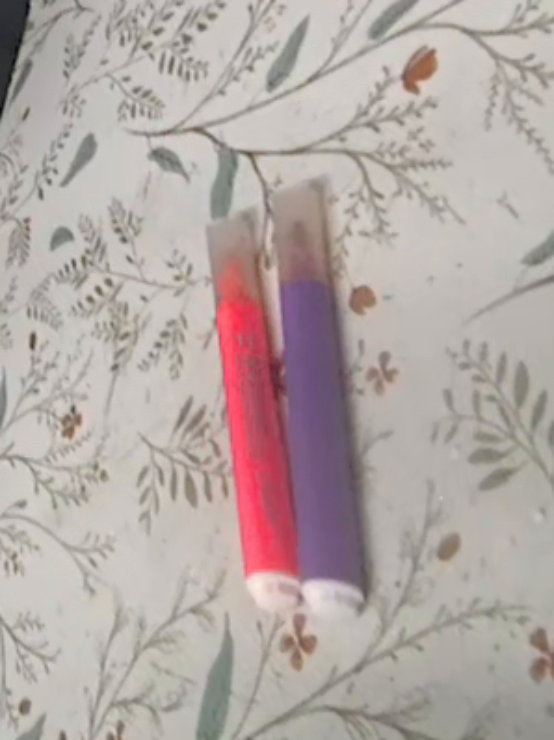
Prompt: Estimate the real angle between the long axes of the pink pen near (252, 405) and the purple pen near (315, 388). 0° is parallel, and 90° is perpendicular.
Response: 6 deg

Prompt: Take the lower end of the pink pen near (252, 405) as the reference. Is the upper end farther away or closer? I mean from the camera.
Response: Farther away

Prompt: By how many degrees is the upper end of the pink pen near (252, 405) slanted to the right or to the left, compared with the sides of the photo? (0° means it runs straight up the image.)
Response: 7 deg to the left

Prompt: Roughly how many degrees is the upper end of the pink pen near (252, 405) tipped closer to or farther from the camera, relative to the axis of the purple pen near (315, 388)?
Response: 5 deg farther from the camera

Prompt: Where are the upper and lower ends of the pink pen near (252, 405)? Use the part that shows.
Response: (228, 215) and (277, 612)

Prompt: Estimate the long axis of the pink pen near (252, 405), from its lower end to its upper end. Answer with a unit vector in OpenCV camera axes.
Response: [-0.08, -0.80, 0.60]

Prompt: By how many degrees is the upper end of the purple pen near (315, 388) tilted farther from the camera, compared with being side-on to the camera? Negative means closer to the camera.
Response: 32

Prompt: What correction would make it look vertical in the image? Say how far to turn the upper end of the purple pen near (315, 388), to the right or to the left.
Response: Turn it 5 deg to the right

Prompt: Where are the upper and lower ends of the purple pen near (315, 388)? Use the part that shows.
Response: (296, 181) and (335, 612)

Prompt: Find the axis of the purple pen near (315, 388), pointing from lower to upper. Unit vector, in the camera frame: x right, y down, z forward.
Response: [-0.02, -0.85, 0.53]

